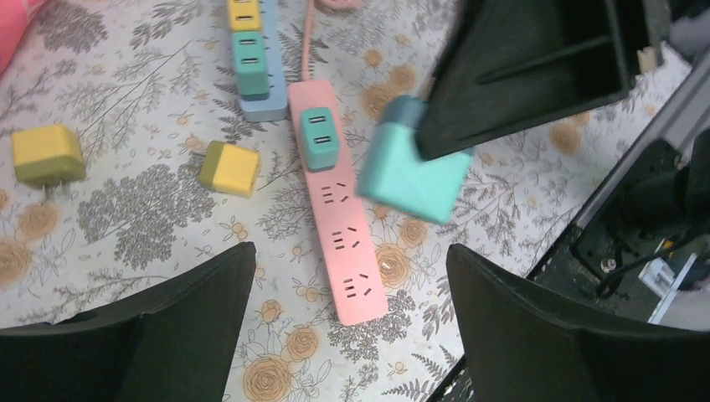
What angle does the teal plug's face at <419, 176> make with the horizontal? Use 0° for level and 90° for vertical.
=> 20 degrees.
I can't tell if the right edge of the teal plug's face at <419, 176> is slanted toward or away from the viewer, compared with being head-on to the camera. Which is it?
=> Away.
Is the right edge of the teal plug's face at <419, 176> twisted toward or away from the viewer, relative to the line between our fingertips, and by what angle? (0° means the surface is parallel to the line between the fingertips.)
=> Away by 12 degrees.
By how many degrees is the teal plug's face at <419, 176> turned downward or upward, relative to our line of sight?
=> Down by 1 degree.
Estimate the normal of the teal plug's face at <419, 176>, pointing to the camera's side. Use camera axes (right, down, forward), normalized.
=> [0.21, 0.08, -0.98]
